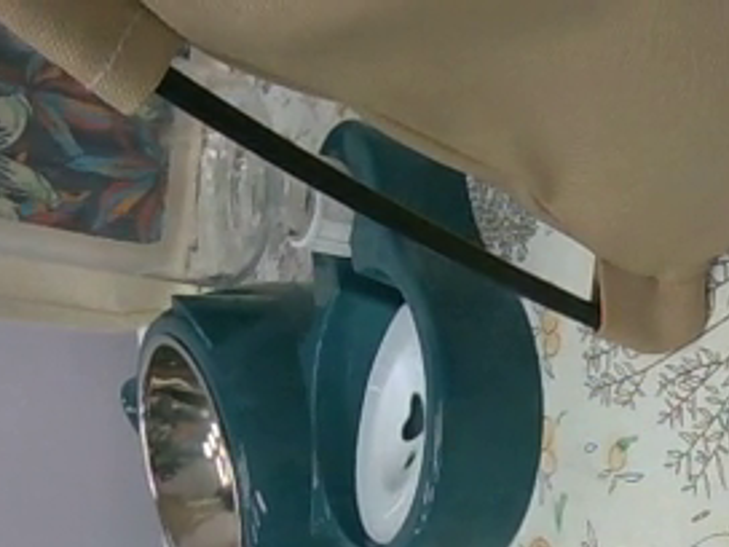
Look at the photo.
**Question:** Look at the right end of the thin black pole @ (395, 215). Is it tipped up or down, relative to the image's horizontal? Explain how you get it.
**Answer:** Ends: right (597, 326); left (160, 87)
Result: down

